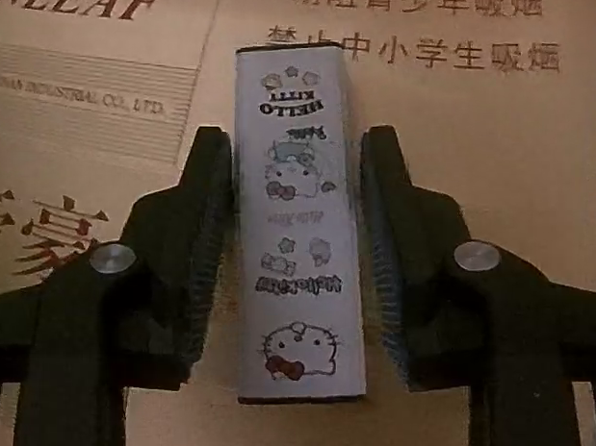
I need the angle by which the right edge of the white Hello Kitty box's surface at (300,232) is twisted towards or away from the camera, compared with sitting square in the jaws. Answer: 8° towards the camera
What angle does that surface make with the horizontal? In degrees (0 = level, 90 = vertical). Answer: 3°
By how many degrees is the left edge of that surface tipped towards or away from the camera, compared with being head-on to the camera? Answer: 7° away from the camera
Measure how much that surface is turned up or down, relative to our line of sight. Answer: 7° up
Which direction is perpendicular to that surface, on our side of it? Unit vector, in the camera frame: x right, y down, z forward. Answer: [-0.13, -0.13, -0.98]
